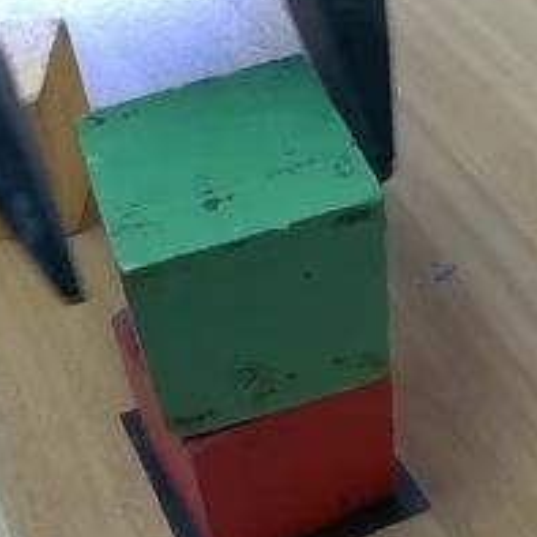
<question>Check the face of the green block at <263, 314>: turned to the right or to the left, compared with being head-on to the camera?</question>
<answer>right</answer>
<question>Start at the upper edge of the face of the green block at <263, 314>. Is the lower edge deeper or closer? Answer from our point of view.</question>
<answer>deeper</answer>
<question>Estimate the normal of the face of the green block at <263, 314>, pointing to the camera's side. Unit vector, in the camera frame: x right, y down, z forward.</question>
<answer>[0.29, 0.59, -0.76]</answer>
